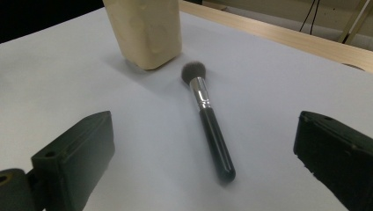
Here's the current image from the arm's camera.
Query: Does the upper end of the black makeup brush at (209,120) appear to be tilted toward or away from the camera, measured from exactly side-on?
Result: Away from the camera
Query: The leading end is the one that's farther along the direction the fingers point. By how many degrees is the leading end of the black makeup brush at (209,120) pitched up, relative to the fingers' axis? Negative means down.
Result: 31
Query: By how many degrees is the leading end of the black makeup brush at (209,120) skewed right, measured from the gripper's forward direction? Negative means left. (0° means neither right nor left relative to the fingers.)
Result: -13
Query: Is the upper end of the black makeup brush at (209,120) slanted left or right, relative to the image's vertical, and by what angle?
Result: 19 degrees left
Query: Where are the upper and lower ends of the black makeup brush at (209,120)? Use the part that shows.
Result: (189,63) and (230,181)
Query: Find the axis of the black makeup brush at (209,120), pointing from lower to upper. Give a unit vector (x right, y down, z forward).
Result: (-0.19, -0.74, 0.65)
